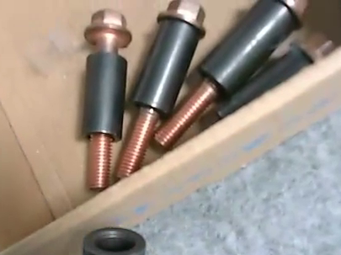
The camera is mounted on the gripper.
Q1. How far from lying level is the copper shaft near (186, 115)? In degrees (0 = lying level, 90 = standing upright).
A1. 1°.

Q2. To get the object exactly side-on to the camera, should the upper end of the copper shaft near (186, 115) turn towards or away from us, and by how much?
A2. Turn it 4° towards us.

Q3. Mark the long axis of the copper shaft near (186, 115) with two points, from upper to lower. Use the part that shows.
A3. (214, 84) and (159, 144)

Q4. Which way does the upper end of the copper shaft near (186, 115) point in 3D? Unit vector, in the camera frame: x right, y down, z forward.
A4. (0.68, -0.73, 0.03)

